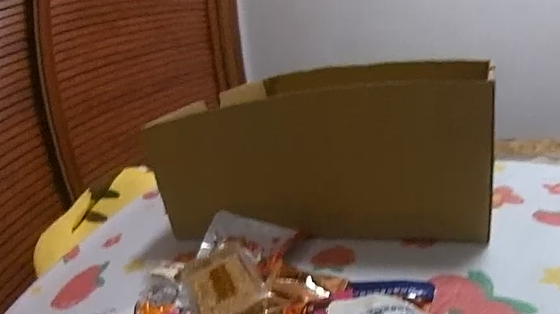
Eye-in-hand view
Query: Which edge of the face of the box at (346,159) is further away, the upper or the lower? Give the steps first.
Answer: Normal (right, down, forward): (-0.44, 0.36, -0.82)
Result: Lower.
